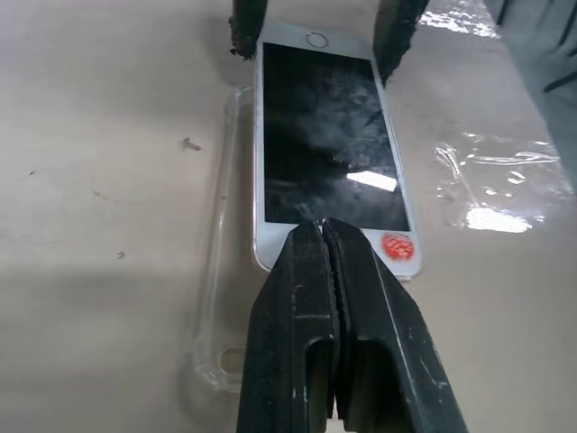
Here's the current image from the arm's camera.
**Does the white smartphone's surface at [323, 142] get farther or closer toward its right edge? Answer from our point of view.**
farther

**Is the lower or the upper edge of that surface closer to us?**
the lower edge

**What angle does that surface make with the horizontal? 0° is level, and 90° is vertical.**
5°

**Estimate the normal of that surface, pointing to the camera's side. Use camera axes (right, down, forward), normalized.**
[0.21, -0.46, -0.86]

